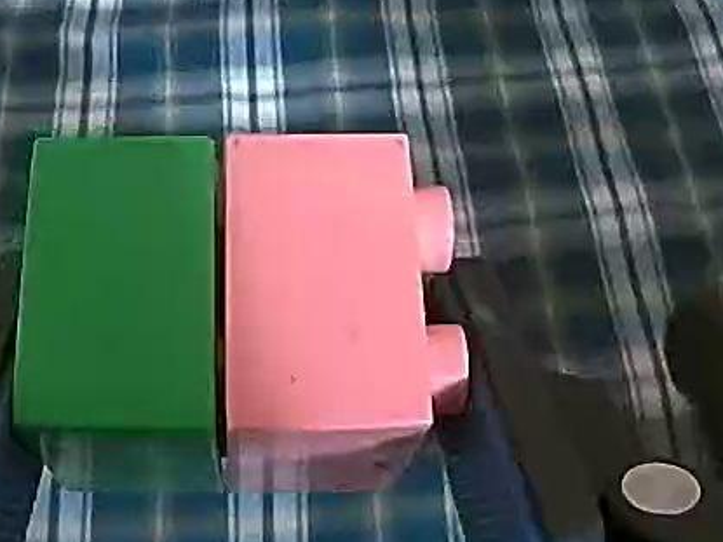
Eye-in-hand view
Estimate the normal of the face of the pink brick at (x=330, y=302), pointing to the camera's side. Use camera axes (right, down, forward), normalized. (0.16, -0.40, -0.90)
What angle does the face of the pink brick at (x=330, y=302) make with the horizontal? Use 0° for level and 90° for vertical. 9 degrees
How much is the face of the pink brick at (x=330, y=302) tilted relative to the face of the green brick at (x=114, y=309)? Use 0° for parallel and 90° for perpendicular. 5 degrees
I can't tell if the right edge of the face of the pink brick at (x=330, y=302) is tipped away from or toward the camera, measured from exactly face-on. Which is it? Away
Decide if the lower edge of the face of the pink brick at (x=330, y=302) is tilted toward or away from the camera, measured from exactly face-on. Toward
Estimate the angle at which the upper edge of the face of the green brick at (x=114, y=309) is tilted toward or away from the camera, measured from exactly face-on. Away by 23 degrees
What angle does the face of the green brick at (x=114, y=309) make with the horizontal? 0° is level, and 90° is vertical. 5 degrees
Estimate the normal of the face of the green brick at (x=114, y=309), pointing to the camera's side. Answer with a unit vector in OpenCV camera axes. (0.08, -0.42, -0.90)
